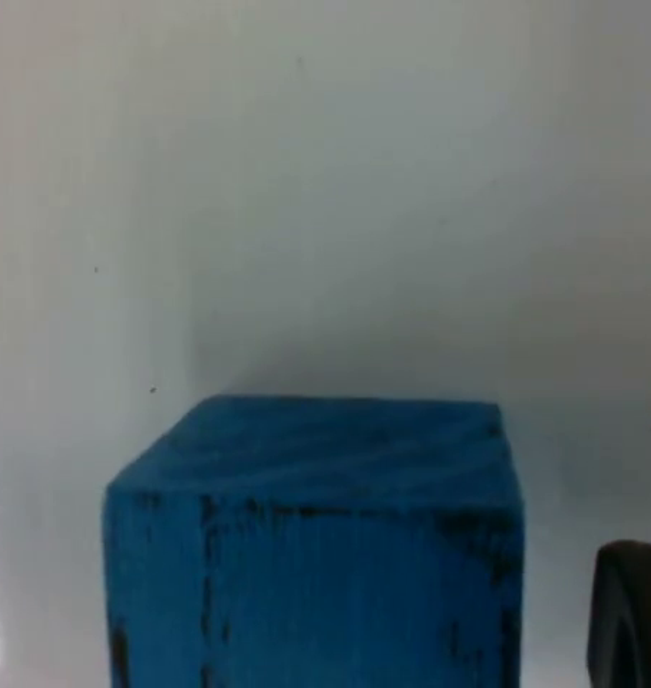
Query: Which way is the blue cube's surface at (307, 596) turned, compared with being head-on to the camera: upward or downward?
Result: Down.
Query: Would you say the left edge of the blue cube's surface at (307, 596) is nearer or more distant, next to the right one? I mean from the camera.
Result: More distant.
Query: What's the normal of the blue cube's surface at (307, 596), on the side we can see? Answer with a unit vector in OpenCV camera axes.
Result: x=-0.15, y=0.13, z=-0.98
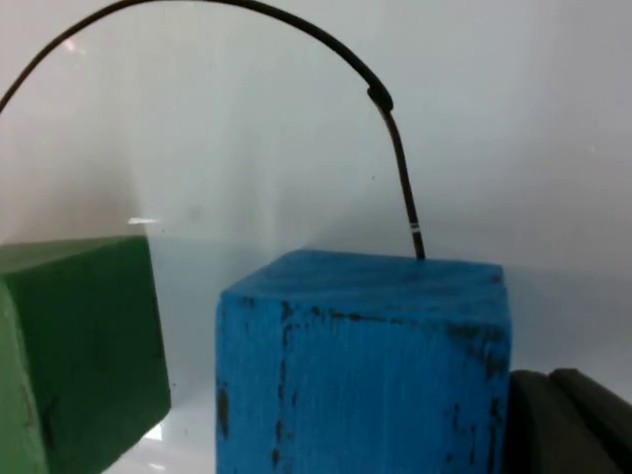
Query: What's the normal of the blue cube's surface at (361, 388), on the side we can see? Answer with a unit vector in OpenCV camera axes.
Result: x=-0.29, y=0.01, z=-0.96
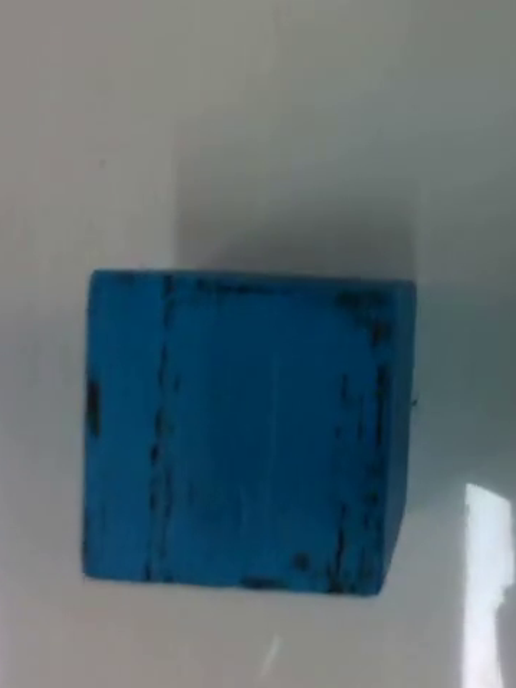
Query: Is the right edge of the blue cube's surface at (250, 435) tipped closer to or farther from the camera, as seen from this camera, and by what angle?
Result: 16 degrees closer.
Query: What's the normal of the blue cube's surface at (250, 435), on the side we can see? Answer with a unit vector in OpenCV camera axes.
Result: x=-0.26, y=0.04, z=-0.96
